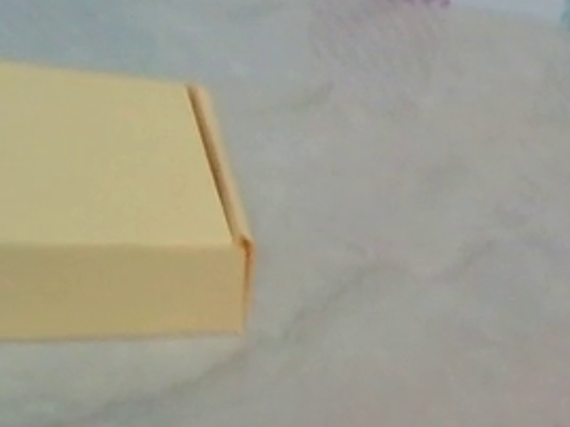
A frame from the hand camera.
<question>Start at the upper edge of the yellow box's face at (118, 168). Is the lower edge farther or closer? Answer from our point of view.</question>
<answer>Closer</answer>
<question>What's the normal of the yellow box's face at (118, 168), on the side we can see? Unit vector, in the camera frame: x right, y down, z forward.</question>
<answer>(0.13, -0.78, -0.62)</answer>
